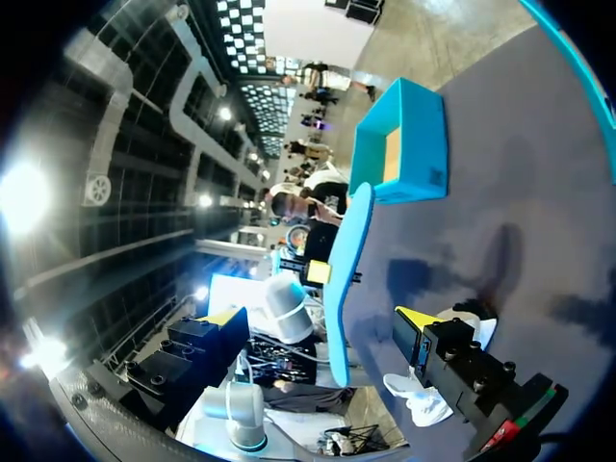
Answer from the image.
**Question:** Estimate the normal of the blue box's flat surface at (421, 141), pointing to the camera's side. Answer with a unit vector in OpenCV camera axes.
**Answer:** [0.11, 0.06, -0.99]

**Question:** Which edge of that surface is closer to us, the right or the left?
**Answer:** The left edge

